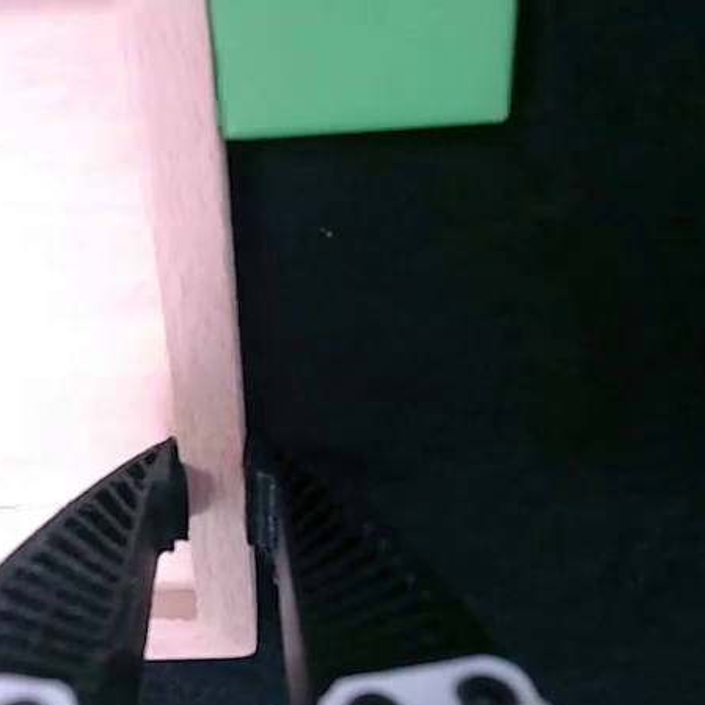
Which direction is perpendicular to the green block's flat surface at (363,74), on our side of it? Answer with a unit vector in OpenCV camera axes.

(0.03, 0.43, -0.90)

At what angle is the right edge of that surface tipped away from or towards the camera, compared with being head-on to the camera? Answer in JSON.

{"direction": "away", "degrees": 3}

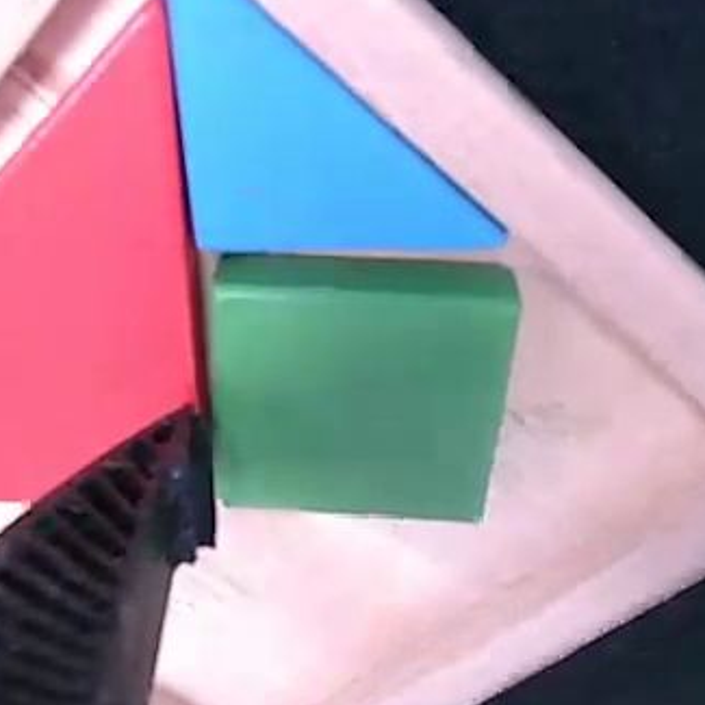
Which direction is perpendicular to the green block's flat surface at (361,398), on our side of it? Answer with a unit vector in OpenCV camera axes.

(-0.02, 0.58, -0.82)

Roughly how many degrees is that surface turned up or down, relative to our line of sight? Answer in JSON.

{"direction": "down", "degrees": 38}

